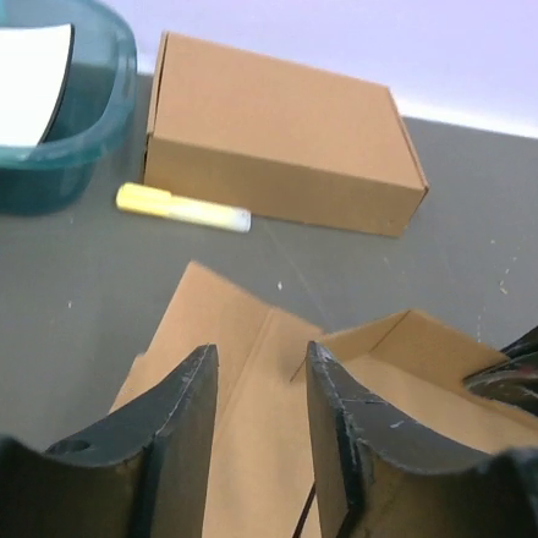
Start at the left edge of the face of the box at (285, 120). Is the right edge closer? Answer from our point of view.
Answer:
No
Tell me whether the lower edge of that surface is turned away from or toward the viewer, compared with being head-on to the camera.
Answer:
Toward the viewer
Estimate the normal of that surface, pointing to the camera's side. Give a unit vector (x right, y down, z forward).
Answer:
x=0.28, y=-0.62, z=-0.73
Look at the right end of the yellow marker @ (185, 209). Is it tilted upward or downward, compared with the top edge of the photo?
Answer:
Downward
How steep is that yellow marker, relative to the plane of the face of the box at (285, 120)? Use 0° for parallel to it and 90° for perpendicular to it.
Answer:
2 deg
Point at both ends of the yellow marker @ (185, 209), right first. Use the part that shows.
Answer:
(250, 223) and (117, 195)
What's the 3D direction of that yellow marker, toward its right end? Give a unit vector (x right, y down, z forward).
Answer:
x=0.95, y=0.18, z=0.25
